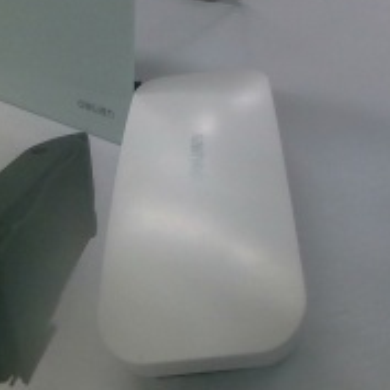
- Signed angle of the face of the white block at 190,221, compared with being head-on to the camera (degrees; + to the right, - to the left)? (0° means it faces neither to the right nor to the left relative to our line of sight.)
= -9
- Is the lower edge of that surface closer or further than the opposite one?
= closer
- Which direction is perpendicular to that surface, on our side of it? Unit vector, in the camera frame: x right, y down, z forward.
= [-0.12, -0.63, -0.77]
